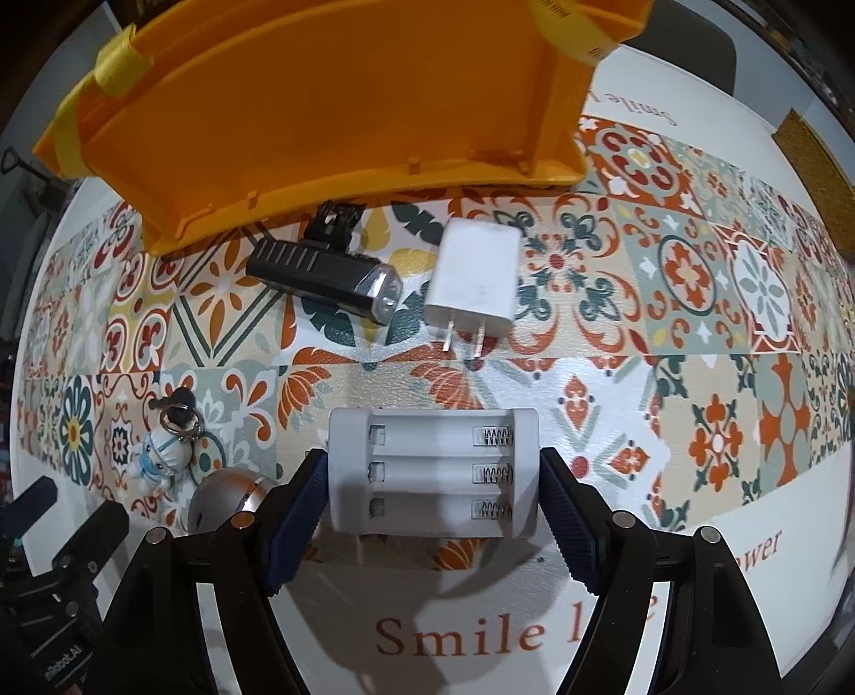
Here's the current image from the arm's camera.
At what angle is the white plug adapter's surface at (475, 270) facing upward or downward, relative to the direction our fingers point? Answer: Up by 29°.
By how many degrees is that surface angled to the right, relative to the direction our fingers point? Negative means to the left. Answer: -3
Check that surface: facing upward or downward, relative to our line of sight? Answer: Up.
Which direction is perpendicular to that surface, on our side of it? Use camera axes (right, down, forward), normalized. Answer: x=-0.06, y=-0.31, z=-0.95
